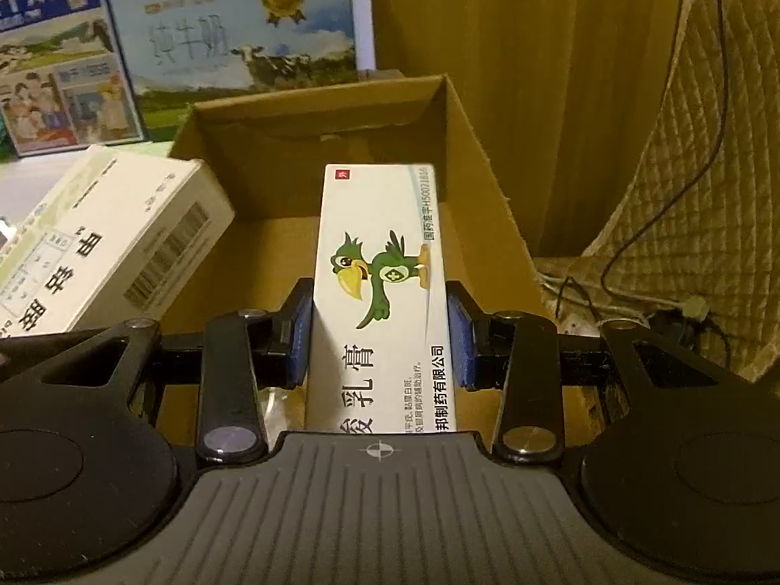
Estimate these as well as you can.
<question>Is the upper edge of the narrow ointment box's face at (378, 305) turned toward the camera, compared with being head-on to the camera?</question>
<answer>no</answer>
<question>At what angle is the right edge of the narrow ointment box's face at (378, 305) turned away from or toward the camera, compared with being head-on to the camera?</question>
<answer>1 degree away</answer>
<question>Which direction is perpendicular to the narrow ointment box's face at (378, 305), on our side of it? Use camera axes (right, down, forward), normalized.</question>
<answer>[0.03, -0.52, -0.85]</answer>
